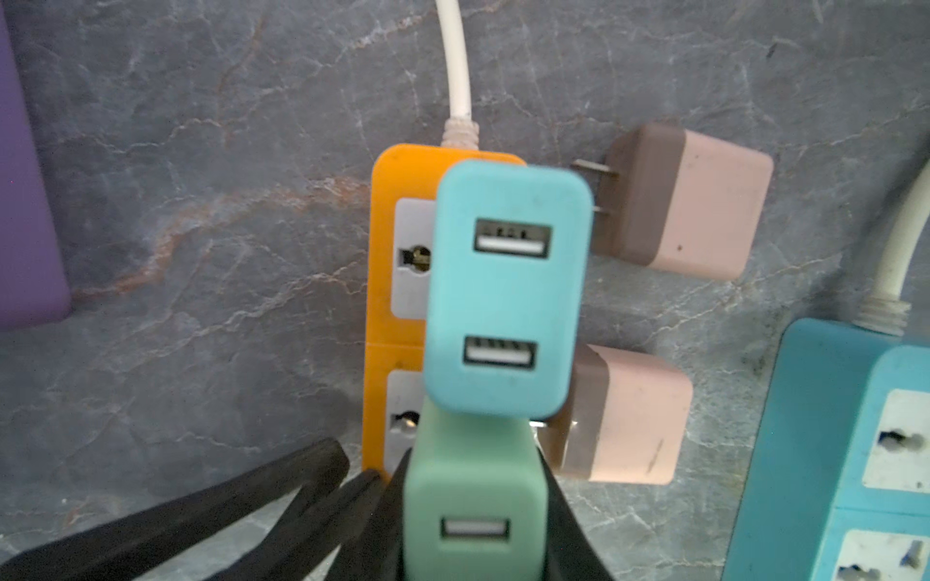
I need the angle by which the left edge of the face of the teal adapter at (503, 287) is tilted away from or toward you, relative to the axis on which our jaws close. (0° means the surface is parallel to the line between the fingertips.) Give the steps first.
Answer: Normal (right, down, forward): (0.02, 0.17, -0.98)
Line between the fingertips: (1.00, 0.00, 0.00)
Result: 1 degree toward.
